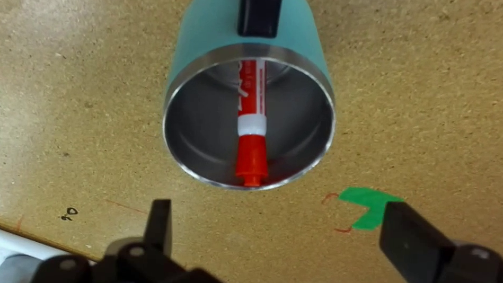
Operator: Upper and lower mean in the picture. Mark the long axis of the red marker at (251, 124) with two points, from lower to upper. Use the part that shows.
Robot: (249, 186) and (254, 59)
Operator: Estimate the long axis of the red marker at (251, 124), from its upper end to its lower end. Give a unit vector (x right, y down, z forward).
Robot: x=-0.03, y=0.99, z=-0.16
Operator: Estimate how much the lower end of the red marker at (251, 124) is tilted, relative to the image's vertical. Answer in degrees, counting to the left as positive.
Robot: 2
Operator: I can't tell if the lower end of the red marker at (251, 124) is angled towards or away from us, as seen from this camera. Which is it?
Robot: towards
